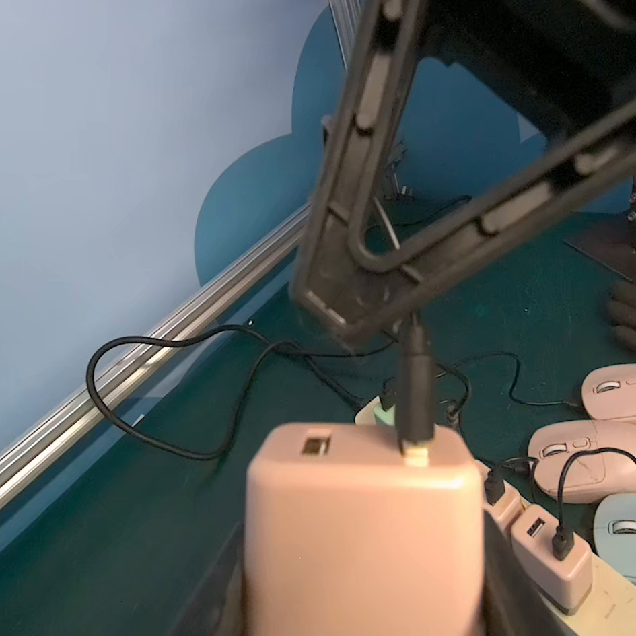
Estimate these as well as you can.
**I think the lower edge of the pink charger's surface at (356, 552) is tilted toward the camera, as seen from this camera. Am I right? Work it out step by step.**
Normal (right, down, forward): [-0.11, 0.07, -0.99]
Result: No.

